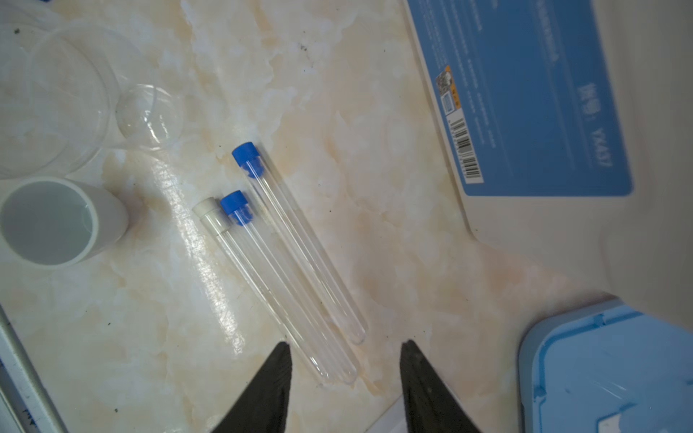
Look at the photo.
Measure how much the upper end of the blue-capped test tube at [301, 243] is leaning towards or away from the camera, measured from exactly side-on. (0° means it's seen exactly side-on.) Towards the camera by 11°
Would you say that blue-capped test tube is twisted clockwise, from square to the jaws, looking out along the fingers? No
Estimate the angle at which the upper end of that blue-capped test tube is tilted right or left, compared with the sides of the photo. Left by 33°
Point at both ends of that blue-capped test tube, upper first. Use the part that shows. [239, 145] and [363, 340]
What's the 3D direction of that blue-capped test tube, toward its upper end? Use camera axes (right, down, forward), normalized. [-0.53, -0.83, -0.17]
